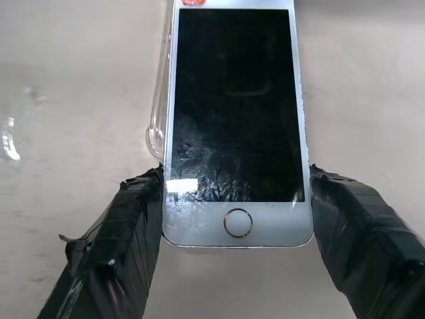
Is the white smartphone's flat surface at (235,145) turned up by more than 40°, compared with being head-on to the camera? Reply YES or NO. NO
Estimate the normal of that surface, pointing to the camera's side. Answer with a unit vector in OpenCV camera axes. x=-0.02, y=-0.27, z=-0.96
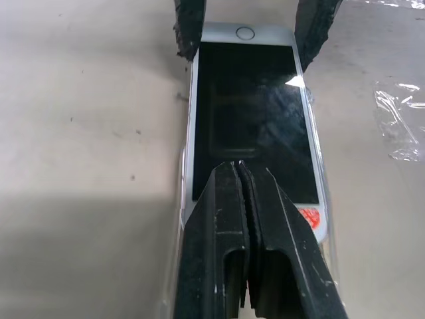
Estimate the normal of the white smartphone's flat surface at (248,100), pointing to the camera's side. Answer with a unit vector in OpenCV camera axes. x=0.01, y=-0.43, z=-0.90
